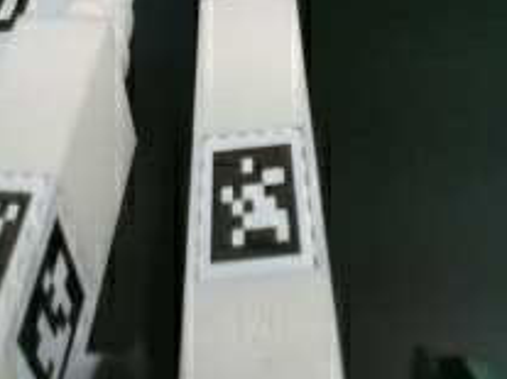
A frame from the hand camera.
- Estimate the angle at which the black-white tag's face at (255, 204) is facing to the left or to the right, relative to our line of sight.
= Left by 5 deg
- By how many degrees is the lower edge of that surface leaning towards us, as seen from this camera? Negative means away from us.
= 44
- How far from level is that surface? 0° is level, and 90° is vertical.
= 2 deg
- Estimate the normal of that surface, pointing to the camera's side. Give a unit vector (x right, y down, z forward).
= (-0.07, -0.71, -0.70)
